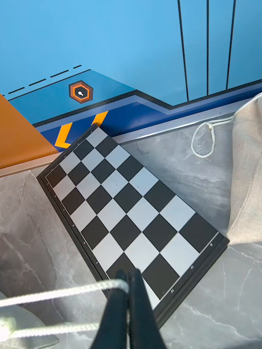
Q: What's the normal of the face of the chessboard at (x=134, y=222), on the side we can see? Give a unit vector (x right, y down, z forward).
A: x=-0.30, y=-0.46, z=-0.84
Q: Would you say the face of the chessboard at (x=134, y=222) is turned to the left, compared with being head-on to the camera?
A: yes
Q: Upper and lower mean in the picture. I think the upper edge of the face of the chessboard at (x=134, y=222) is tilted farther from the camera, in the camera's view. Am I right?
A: yes
